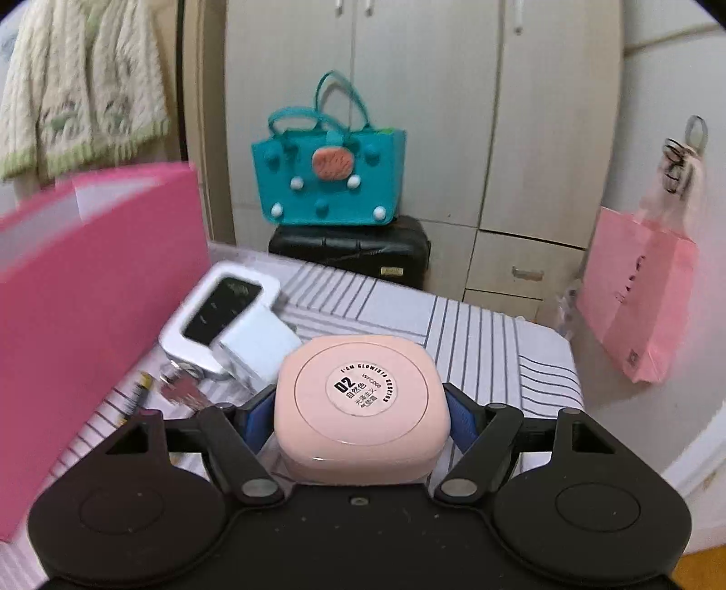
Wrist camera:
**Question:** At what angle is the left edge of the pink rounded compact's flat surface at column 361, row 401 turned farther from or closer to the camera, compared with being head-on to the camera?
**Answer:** 1 degree closer to the camera

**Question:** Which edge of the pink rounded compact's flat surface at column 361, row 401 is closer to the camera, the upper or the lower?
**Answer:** the lower edge

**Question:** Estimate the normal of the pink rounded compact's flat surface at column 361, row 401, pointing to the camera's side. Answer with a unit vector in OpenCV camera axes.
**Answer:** [0.02, -0.77, -0.64]

